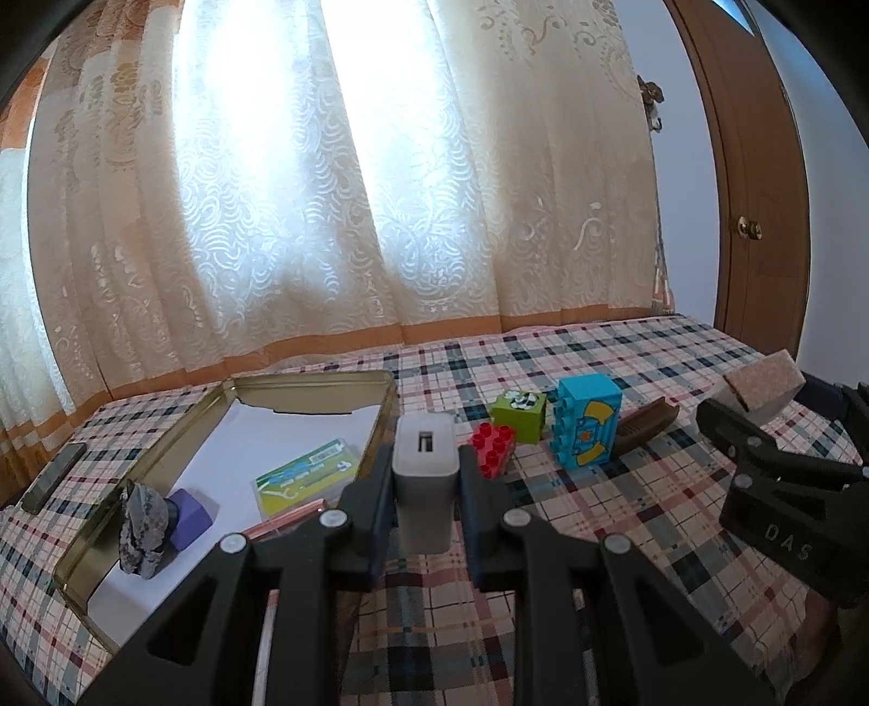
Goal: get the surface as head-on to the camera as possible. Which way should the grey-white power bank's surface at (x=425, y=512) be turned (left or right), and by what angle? Turn it left by 2 deg.
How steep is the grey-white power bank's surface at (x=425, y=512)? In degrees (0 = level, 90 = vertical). 87 deg.
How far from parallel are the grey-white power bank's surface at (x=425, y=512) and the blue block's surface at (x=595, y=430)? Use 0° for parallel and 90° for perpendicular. 4 deg.
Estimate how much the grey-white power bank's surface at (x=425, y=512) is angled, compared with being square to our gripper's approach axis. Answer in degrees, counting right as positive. 1
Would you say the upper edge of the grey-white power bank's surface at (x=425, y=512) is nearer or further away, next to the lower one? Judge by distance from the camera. Nearer.
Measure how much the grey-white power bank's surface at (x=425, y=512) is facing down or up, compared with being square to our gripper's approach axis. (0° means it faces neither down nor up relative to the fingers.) Down by 13 deg.
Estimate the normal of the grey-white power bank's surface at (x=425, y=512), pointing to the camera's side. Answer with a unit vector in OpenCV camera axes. (0.05, 0.43, -0.90)
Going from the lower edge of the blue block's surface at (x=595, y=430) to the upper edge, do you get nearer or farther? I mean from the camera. Nearer.
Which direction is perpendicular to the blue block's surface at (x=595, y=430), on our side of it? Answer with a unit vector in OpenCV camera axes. (0.01, 0.38, -0.93)
